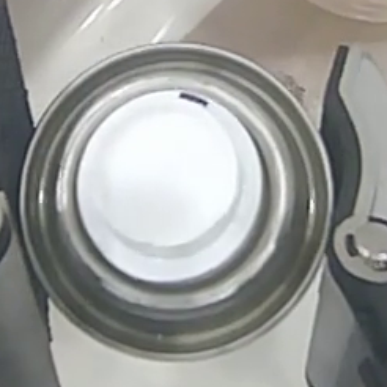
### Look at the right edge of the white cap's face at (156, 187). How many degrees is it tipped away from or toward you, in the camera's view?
8° toward

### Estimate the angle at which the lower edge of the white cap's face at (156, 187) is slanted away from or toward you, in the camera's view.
3° away

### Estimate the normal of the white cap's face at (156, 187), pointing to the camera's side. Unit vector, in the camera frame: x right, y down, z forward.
(-0.09, 0.06, -0.99)

